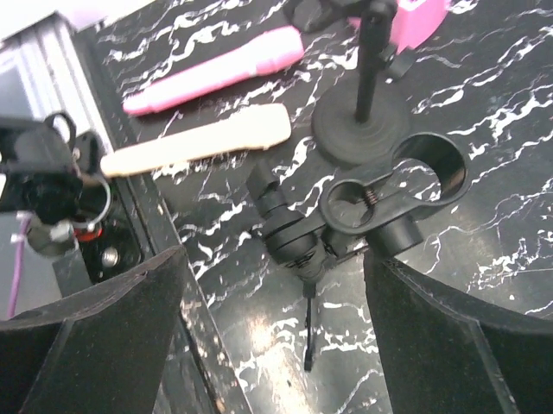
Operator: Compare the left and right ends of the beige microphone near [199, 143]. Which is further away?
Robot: left
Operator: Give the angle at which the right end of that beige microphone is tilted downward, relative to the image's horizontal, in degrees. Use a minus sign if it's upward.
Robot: -15
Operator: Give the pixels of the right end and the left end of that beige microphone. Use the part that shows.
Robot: [289, 119] and [101, 169]
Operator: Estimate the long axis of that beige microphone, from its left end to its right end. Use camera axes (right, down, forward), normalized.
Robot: (0.96, -0.21, -0.19)
